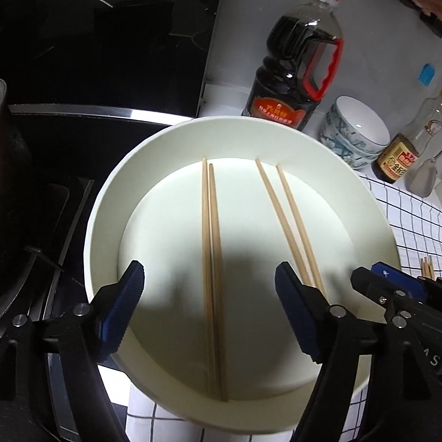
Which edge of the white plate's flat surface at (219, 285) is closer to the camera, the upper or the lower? The lower edge.
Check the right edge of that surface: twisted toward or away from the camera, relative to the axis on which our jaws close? Away from the camera.
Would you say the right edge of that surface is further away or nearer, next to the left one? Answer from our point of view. Further away.
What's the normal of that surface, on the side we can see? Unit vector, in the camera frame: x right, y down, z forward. [0.22, -0.47, -0.85]
